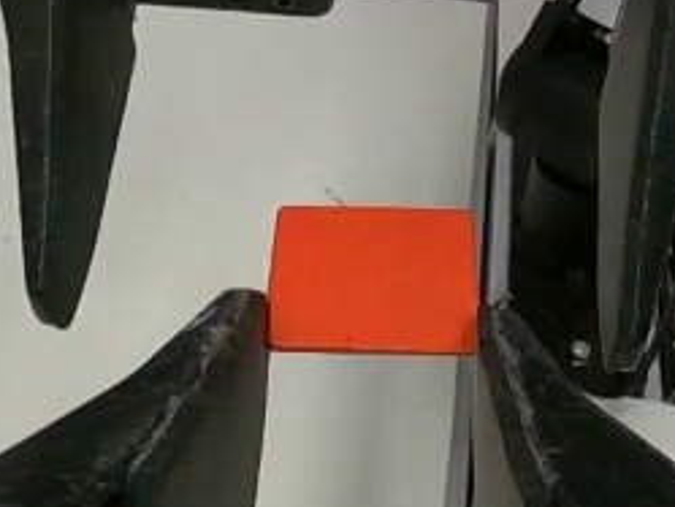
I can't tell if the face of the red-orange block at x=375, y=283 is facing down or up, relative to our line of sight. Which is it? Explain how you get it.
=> Normal (right, down, forward): x=-0.04, y=-0.65, z=-0.76
Result: Up
